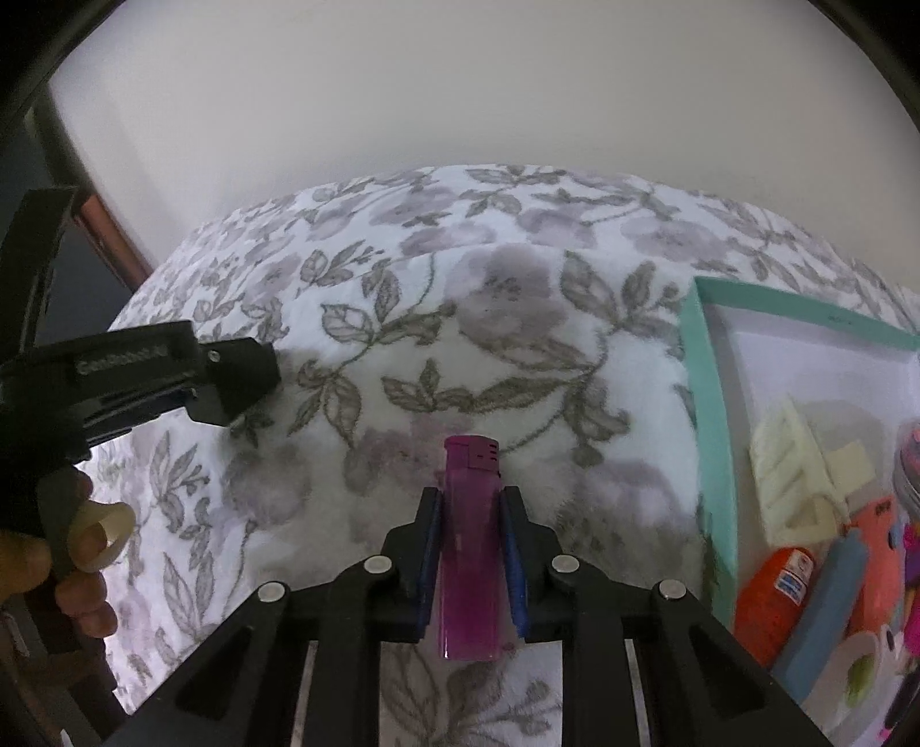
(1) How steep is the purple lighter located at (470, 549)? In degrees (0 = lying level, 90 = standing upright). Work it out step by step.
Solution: Ends: lower (468, 660); upper (471, 435)
Axis, upper to lower (right, down, forward): [-0.02, 0.82, -0.57]
Up: [-0.21, -0.58, -0.79]
Result: 1°.
